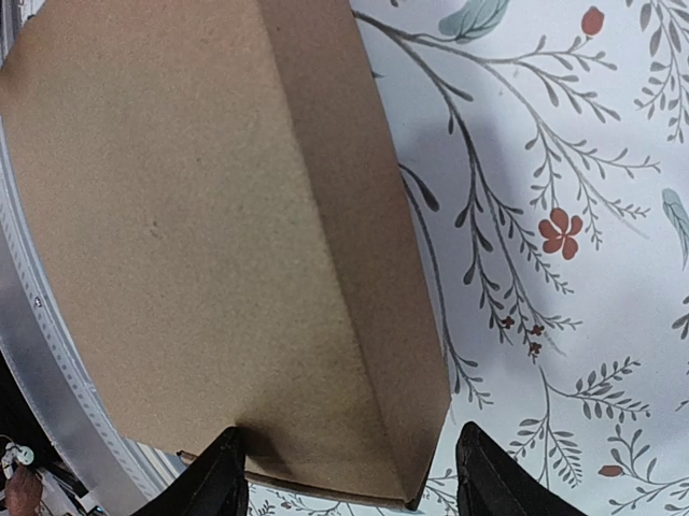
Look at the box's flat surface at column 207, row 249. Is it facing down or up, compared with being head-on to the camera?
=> Down.
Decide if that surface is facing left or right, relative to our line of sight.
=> Left.
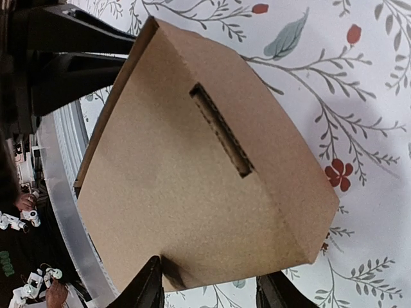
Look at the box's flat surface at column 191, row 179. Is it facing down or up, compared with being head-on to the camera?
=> Down.
